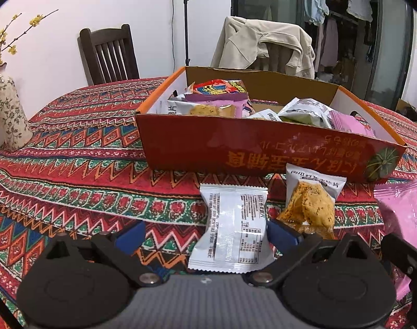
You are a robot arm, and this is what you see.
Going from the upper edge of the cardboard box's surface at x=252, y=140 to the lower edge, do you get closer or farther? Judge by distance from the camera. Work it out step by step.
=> Normal (right, down, forward): [-0.10, 0.69, -0.72]
Result: farther
